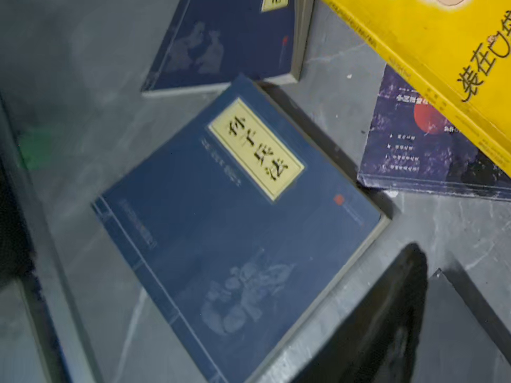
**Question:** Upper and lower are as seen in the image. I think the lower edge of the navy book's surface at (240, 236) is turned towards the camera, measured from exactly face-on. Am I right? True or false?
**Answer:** True.

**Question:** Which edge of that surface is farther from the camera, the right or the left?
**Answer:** Left.

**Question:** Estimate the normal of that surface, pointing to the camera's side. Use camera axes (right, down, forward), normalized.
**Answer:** (-0.54, -0.22, -0.81)

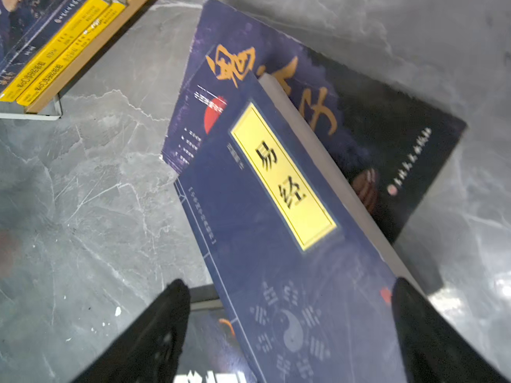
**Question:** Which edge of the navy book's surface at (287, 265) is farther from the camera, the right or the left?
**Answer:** Left.

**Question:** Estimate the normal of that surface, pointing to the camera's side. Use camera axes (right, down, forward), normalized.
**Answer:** (-0.64, 0.15, -0.76)

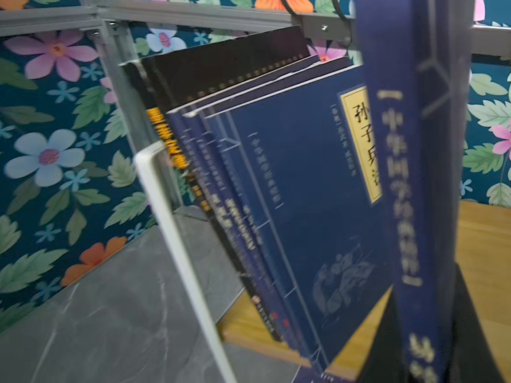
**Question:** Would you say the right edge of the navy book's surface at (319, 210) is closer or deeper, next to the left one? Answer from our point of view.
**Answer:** Deeper.

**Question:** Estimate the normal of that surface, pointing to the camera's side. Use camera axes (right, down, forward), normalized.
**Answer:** (0.44, 0.17, -0.88)

